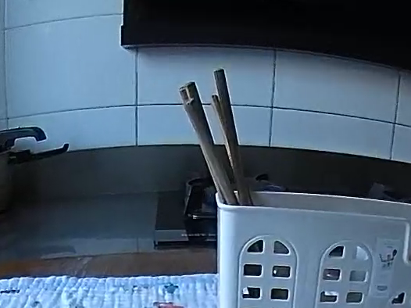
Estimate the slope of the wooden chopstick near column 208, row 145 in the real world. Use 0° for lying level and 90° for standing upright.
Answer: 63 deg
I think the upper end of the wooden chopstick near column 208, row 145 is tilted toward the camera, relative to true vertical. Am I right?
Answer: yes
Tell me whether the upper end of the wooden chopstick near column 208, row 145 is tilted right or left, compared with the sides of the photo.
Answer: left
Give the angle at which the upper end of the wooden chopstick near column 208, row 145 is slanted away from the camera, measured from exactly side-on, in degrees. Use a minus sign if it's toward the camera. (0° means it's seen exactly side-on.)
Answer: -23
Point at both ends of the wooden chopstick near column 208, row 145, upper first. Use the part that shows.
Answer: column 184, row 85 and column 231, row 205
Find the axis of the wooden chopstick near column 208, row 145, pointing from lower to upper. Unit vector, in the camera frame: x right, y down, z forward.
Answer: [-0.32, -0.86, -0.40]
